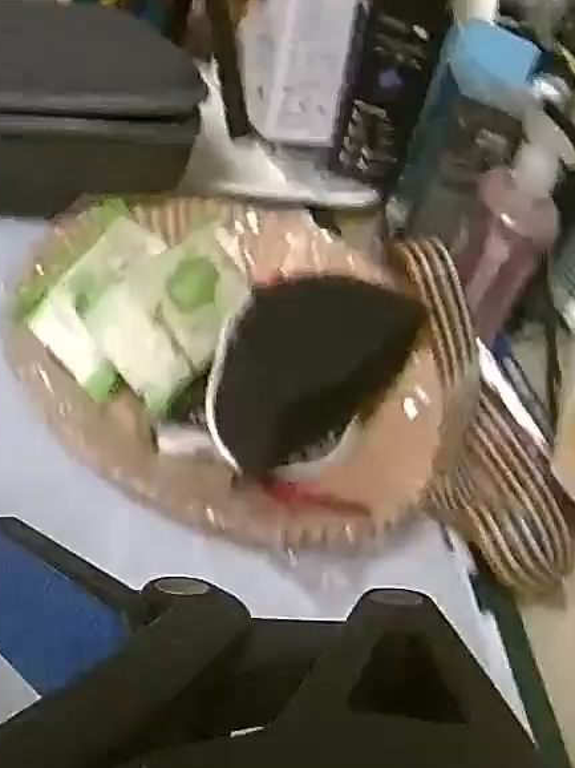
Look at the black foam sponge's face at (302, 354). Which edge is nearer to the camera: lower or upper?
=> The lower edge.
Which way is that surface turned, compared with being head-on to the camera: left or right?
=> Right.
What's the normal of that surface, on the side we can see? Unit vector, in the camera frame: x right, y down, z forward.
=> (0.32, -0.32, -0.89)
